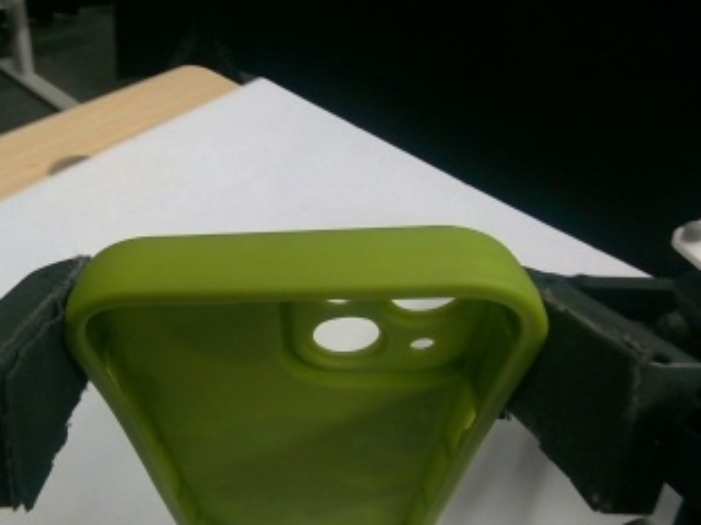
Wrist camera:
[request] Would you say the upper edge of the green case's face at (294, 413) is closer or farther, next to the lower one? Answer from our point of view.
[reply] Closer.
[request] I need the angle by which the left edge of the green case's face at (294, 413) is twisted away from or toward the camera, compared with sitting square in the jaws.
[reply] Away by 1°.
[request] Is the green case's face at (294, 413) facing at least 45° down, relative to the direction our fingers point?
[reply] No.
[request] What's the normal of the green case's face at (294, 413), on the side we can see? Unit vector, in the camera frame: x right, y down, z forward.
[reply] (0.15, 0.63, -0.76)
